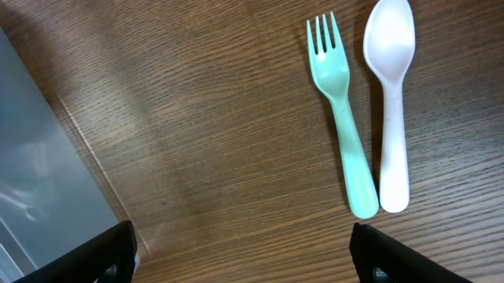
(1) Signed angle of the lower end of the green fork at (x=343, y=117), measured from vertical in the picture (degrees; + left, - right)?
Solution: -14
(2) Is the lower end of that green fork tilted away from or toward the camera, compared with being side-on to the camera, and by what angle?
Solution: 15 degrees away
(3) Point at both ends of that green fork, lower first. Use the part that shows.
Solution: (x=367, y=218) and (x=318, y=15)
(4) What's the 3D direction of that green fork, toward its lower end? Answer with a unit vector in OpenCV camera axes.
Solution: (0.30, 0.93, 0.22)
